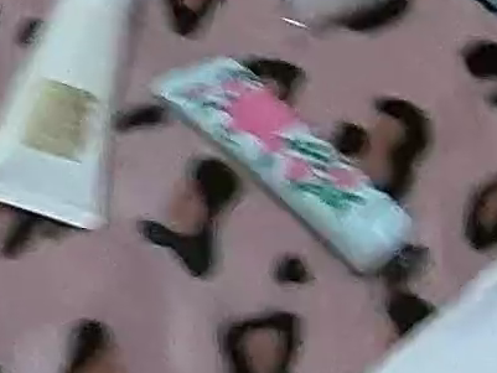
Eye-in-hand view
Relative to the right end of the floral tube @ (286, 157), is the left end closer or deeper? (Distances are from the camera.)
deeper

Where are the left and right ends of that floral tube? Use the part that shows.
(176, 59) and (396, 257)

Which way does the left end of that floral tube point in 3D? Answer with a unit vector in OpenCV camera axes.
(-0.63, -0.61, 0.49)

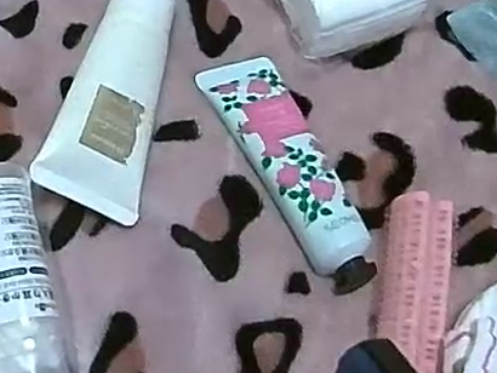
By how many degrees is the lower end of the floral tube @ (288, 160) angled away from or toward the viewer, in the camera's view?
31° toward the viewer

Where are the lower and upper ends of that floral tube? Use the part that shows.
(347, 267) and (226, 54)

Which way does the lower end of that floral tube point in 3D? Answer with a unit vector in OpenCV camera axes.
(0.40, 0.76, -0.50)

